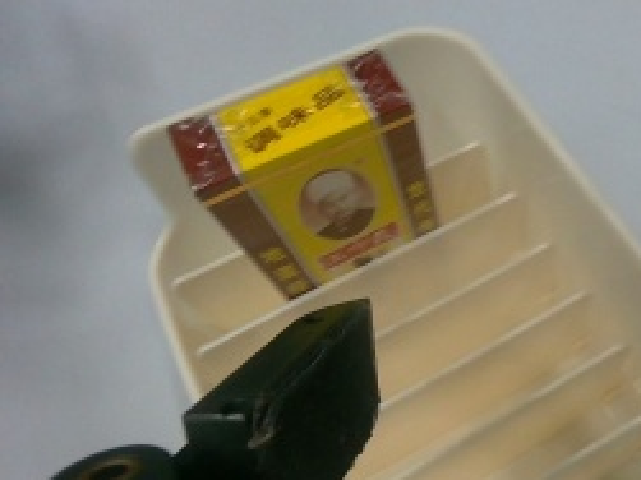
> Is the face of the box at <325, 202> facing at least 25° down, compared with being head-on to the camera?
yes
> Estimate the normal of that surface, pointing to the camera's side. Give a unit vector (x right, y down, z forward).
(0.35, 0.72, -0.60)
